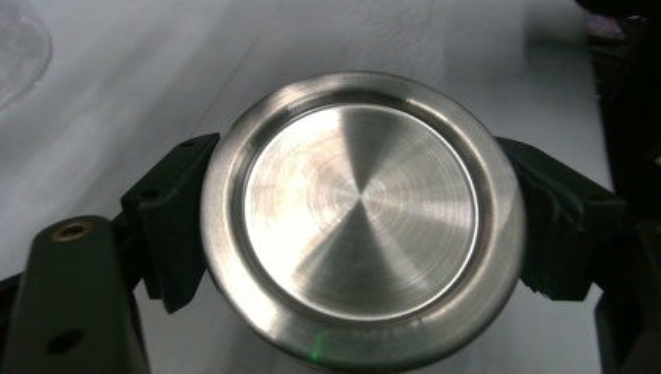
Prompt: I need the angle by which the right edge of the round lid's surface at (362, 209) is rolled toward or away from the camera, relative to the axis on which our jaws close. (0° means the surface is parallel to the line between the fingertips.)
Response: 0°

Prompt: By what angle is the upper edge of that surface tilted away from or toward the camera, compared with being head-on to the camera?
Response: Away by 17°

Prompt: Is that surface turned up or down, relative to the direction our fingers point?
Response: Up

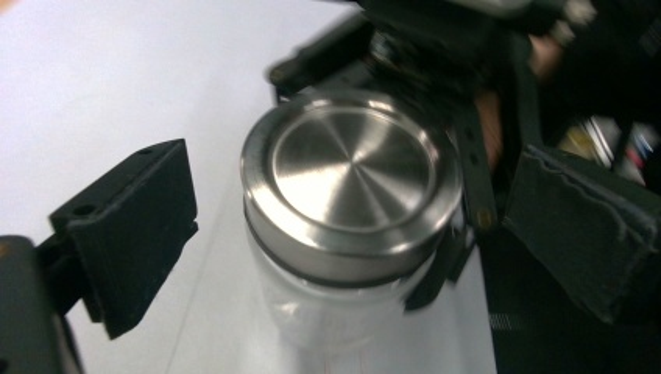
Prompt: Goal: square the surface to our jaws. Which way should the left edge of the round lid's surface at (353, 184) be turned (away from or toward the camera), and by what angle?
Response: Turn it away from the camera by 5°

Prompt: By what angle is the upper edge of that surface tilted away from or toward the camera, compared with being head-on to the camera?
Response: Away by 34°

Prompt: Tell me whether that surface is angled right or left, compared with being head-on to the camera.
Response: Right

